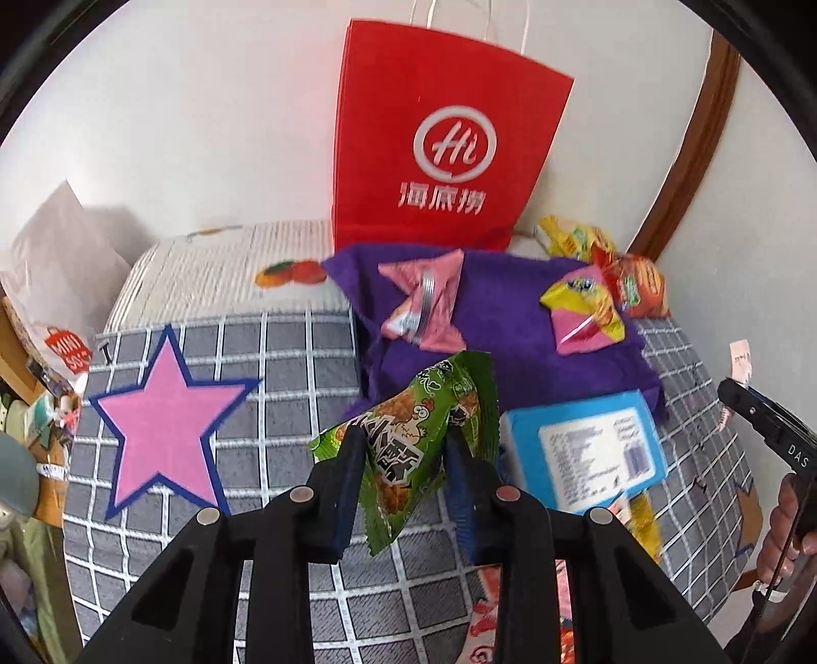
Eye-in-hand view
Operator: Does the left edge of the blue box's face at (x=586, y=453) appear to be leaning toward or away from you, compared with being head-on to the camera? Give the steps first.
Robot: Normal (right, down, forward): (0.16, -0.61, -0.78)
Result: toward
